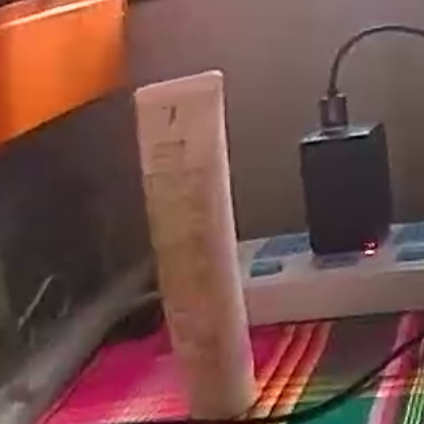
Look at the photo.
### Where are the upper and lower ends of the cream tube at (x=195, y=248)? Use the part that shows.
(x=177, y=78) and (x=227, y=419)

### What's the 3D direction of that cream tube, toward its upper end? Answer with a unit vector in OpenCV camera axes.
[-0.19, -0.97, -0.15]

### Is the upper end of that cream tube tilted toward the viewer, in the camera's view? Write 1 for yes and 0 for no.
1

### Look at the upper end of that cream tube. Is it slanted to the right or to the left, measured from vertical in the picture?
to the left

